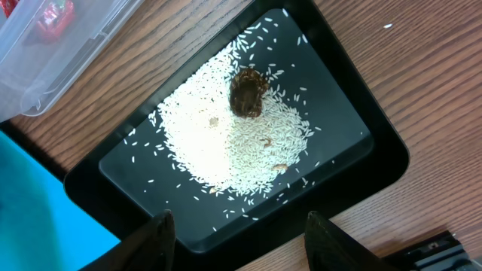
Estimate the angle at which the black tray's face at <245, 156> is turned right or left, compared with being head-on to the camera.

Left by 1°.

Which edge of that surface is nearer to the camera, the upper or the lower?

Upper.

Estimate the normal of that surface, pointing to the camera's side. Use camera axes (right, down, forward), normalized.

x=-0.04, y=0.38, z=-0.92

